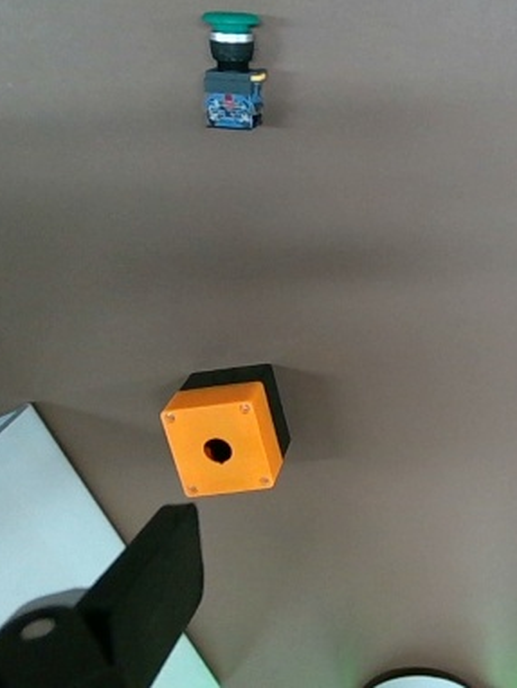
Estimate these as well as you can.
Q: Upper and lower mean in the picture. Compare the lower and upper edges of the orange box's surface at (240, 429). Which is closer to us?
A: The upper edge.
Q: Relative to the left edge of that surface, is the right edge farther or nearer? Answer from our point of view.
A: Nearer.
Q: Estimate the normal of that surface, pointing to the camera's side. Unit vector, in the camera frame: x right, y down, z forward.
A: (-0.26, 0.42, -0.87)
